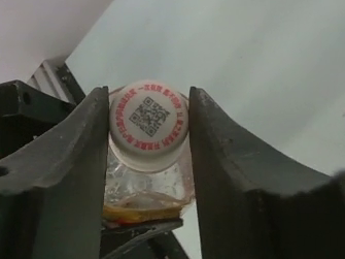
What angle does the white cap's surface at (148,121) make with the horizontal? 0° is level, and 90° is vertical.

37°

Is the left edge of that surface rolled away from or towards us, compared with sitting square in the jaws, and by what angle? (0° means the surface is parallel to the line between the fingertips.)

0°

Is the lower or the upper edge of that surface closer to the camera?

lower

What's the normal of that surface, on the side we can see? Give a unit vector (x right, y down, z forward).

[0.03, -0.32, -0.95]

